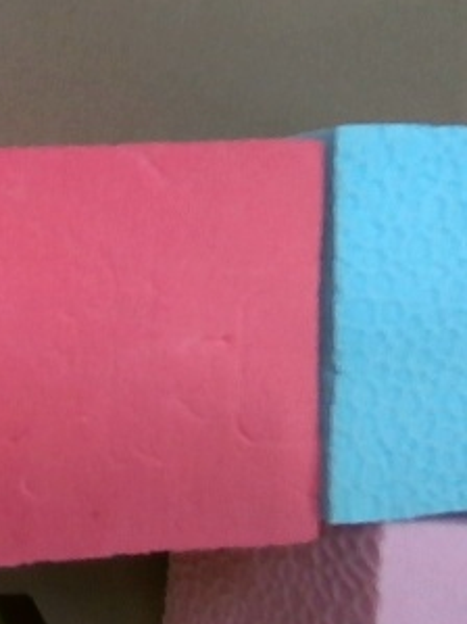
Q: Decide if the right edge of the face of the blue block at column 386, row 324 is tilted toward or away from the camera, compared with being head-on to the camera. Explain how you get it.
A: Normal (right, down, forward): x=0.55, y=0.06, z=-0.83
Result: Away
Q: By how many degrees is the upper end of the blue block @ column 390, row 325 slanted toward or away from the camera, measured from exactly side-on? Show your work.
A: Ends: upper column 394, row 122; lower column 387, row 528
Axis, lower to upper (right, down, forward): x=0.00, y=-1.00, z=-0.06
Result: 5° toward
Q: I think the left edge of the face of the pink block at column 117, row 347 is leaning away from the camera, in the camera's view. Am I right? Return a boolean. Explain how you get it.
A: Normal (right, down, forward): x=0.54, y=0.09, z=-0.84
Result: False
